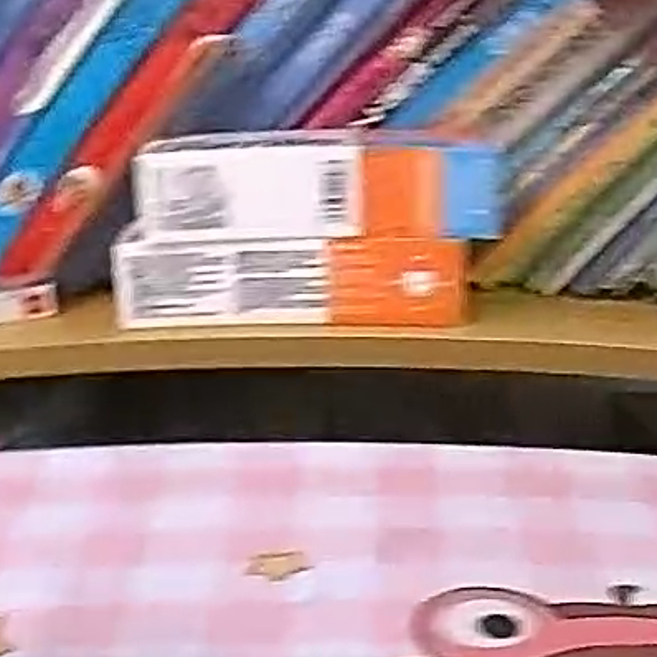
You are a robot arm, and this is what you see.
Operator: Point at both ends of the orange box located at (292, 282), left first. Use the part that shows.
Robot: (115, 285) and (468, 288)
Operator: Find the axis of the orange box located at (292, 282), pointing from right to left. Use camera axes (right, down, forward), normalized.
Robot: (-1.00, -0.01, 0.01)
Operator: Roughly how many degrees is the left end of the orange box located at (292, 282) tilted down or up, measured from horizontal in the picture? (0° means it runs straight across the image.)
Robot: 0 deg.
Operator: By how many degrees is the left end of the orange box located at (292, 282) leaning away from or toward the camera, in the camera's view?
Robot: Away by 2 deg.
